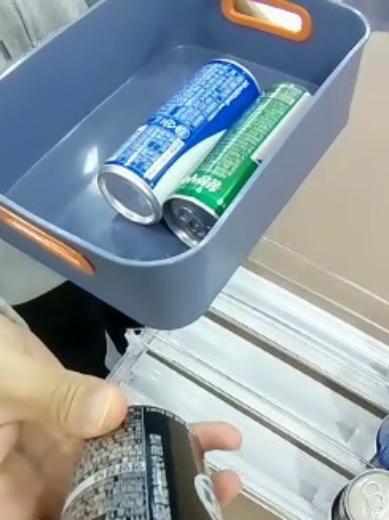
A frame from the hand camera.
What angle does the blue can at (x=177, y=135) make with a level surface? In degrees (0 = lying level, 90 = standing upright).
0°.
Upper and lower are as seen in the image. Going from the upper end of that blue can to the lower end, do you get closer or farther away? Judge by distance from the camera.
Closer.
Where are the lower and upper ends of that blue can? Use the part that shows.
(x=112, y=207) and (x=244, y=65)
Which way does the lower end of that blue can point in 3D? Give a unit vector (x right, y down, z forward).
[-0.56, 0.73, -0.39]
